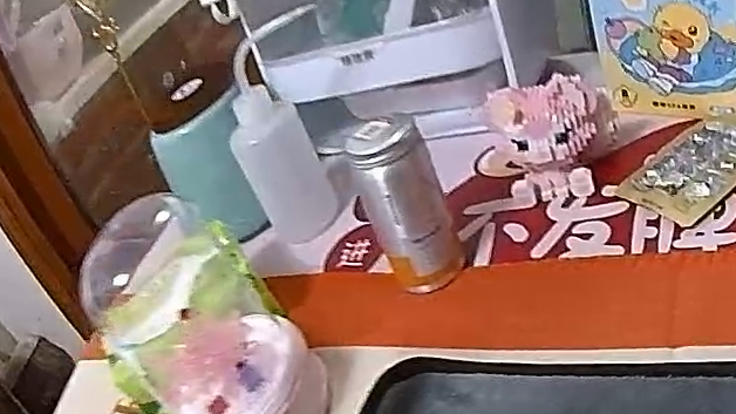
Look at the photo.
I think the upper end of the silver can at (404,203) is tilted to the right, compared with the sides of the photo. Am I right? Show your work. Ends: upper (374,117); lower (439,288)
Result: no
